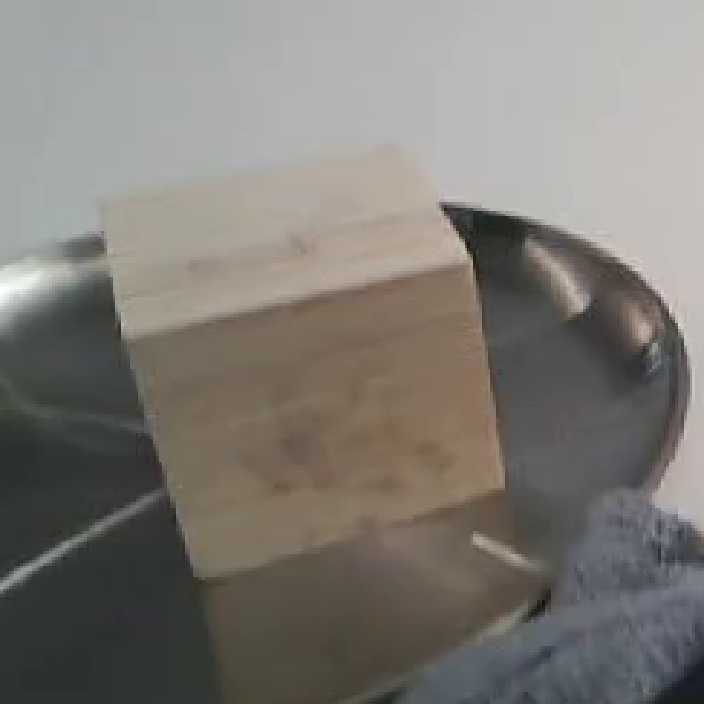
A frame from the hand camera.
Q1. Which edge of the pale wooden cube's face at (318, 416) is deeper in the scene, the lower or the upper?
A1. The lower edge.

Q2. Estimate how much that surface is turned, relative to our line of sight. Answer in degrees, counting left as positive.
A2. -11

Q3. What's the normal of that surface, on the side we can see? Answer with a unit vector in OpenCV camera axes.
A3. [0.18, 0.48, -0.86]

